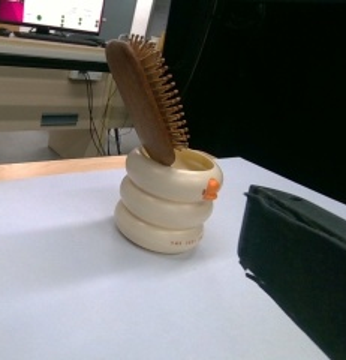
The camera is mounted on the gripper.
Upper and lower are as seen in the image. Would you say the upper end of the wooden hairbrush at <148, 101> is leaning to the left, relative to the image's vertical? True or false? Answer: true
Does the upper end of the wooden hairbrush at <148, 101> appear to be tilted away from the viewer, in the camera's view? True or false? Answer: false
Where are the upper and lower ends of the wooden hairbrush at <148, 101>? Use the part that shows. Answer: <123, 35> and <173, 164>
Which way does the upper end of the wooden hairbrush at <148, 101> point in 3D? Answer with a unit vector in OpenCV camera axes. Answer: x=-0.30, y=-0.82, z=-0.49
